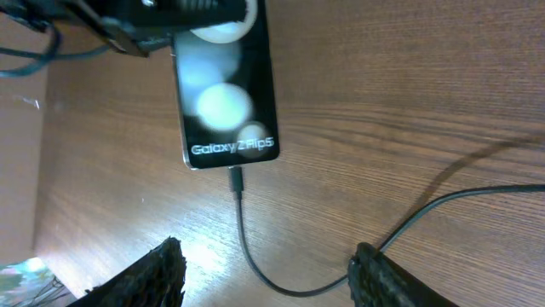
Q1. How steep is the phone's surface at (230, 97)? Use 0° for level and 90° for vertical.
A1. 47°

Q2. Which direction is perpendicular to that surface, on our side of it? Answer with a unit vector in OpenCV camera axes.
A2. [0.23, 0.06, -0.97]

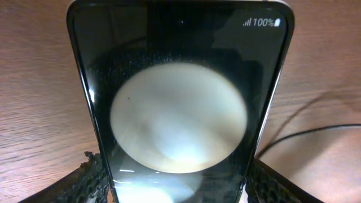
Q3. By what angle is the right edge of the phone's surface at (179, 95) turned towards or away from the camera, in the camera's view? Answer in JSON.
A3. {"direction": "none", "degrees": 0}

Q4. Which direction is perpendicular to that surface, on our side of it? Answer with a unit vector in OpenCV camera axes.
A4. [0.01, 0.44, -0.90]

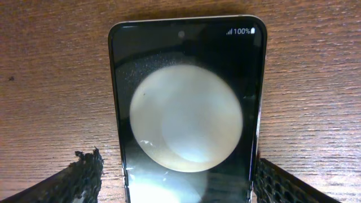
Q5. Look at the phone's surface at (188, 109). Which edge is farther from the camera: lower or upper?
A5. the lower edge

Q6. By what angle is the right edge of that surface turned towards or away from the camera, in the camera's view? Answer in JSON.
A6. {"direction": "towards", "degrees": 6}

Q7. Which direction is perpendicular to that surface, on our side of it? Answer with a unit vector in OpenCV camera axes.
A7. [-0.14, 0.23, -0.96]

